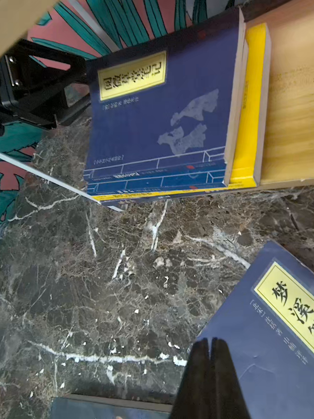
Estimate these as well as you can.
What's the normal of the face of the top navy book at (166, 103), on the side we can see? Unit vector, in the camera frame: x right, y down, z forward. (-0.64, -0.19, -0.75)
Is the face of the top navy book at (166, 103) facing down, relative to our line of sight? no
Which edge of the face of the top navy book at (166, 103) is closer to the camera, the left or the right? the right edge
